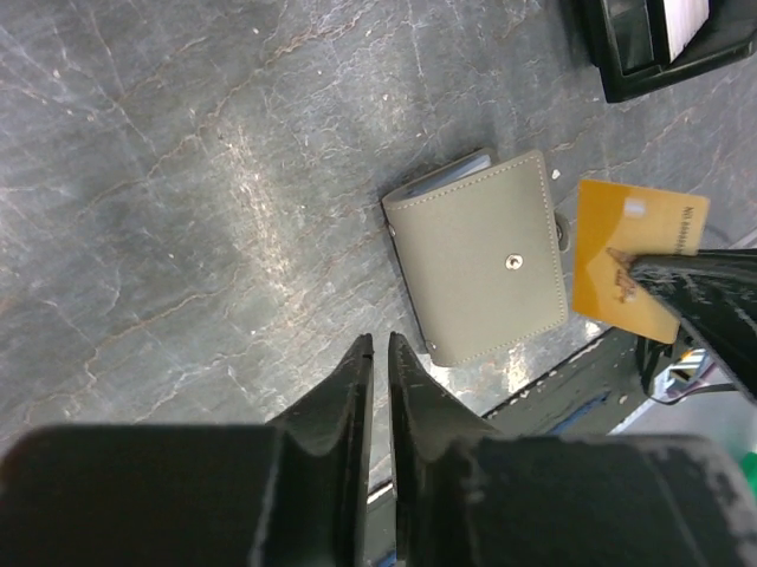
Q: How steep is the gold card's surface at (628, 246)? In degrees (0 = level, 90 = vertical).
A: 79 deg.
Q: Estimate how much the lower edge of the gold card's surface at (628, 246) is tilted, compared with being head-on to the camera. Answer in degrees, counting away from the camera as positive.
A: 30
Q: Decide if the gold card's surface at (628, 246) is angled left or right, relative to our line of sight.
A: Left.
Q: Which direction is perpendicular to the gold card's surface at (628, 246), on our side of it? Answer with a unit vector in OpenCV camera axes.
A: [-0.68, 0.52, -0.52]
